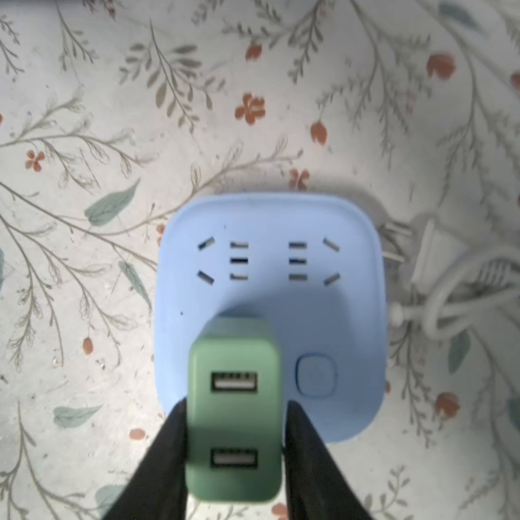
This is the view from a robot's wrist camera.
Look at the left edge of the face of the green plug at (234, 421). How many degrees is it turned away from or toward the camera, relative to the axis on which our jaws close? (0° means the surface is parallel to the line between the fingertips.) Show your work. Normal (right, down, forward): [0.07, -0.02, -1.00]
Line between the fingertips: [1.00, 0.00, 0.08]
Result: 1° away.
